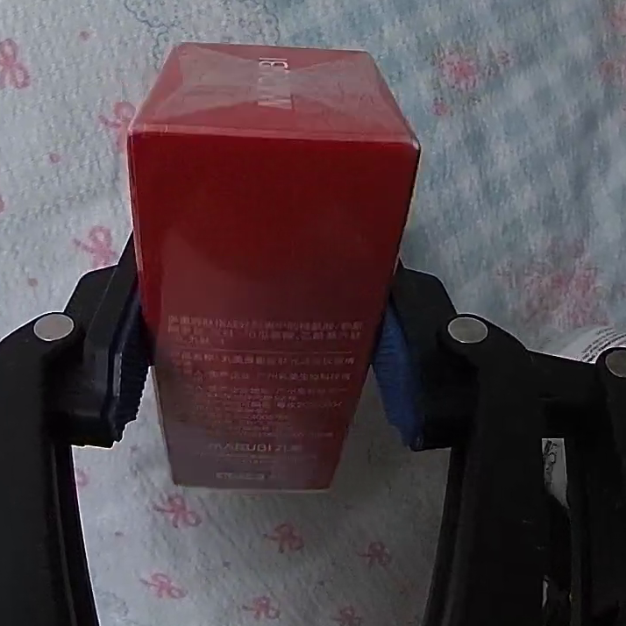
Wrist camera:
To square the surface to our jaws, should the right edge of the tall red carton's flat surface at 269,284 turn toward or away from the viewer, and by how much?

turn it 1 degree away from the viewer

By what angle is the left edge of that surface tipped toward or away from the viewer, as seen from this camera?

0 degrees

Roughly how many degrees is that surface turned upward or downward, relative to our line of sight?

42 degrees down

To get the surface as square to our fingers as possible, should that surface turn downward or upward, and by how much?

turn it 6 degrees up

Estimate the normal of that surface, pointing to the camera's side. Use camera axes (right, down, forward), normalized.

[0.07, 0.70, -0.71]

